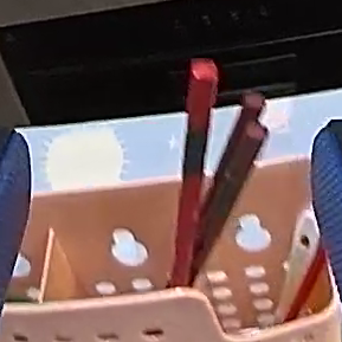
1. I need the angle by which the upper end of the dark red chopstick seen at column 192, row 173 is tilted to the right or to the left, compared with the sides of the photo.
7° right
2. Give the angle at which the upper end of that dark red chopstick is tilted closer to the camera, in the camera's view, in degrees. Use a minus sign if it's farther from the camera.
47
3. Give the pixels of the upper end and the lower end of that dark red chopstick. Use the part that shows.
column 205, row 59 and column 178, row 286
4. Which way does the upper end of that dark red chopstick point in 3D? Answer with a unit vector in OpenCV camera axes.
[0.06, -0.70, -0.71]
